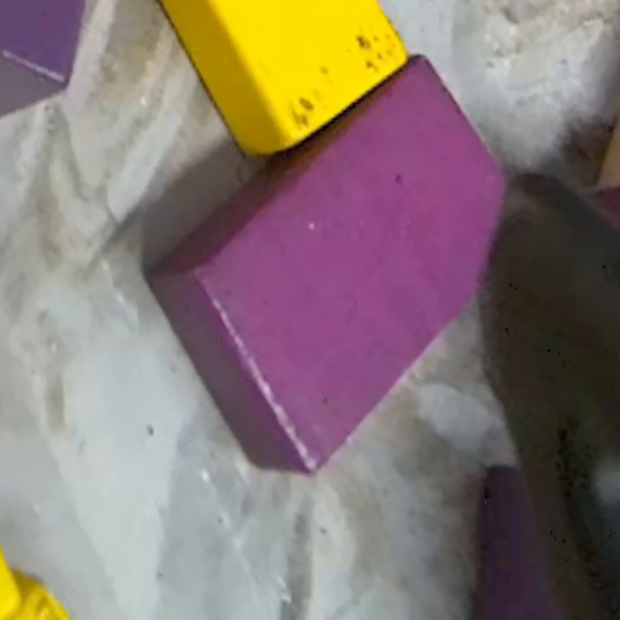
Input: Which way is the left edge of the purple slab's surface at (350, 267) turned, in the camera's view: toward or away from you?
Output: toward
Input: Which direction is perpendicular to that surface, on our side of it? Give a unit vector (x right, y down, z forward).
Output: x=0.53, y=-0.10, z=-0.84
